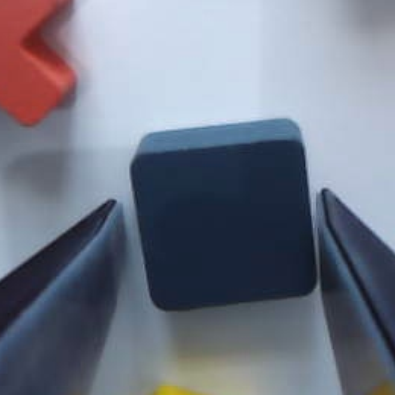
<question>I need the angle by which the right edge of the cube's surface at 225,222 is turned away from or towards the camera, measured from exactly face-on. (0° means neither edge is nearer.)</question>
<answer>towards the camera by 4 degrees</answer>
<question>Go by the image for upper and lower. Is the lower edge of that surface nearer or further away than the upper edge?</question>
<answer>further away</answer>
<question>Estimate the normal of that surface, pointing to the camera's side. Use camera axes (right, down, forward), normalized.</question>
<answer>[-0.10, 0.36, -0.93]</answer>
